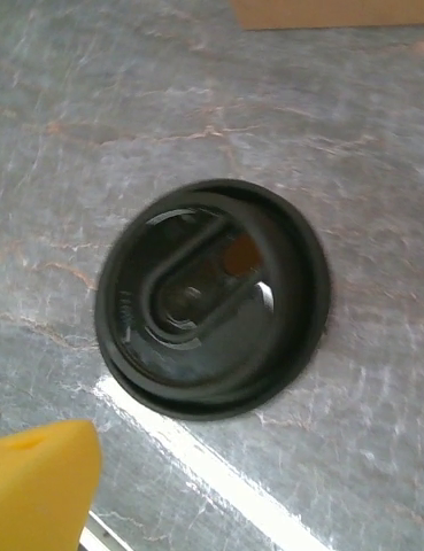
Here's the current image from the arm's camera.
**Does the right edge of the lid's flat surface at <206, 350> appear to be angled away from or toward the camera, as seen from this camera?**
toward

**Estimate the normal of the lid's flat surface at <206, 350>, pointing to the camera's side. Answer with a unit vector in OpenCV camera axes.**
(-0.41, -0.11, -0.91)

